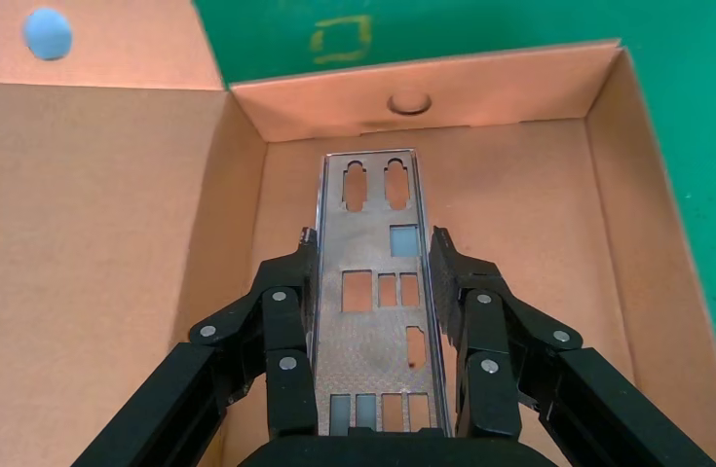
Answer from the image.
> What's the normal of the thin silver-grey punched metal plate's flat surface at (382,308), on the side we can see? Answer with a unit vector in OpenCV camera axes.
x=-0.05, y=-0.60, z=-0.80
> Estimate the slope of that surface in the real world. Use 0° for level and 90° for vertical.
14°.
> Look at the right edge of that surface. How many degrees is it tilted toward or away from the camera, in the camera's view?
0°.
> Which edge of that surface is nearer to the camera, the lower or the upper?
Lower.
